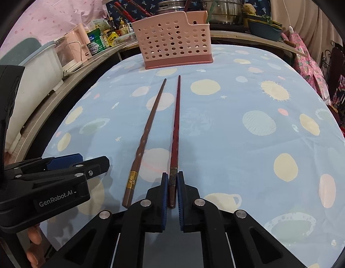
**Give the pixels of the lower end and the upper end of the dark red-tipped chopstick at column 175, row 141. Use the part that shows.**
column 170, row 208 and column 179, row 75

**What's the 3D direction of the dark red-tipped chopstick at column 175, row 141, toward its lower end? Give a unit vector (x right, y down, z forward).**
x=-0.07, y=0.75, z=-0.65

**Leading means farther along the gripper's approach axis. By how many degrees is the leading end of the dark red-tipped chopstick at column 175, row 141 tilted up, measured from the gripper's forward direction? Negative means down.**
39

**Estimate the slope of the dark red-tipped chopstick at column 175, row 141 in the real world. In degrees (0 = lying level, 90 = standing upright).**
1°.

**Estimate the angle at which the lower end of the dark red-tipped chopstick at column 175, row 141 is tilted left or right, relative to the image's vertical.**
Left by 4°.

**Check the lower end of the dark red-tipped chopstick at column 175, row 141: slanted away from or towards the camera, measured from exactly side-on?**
Towards the camera.

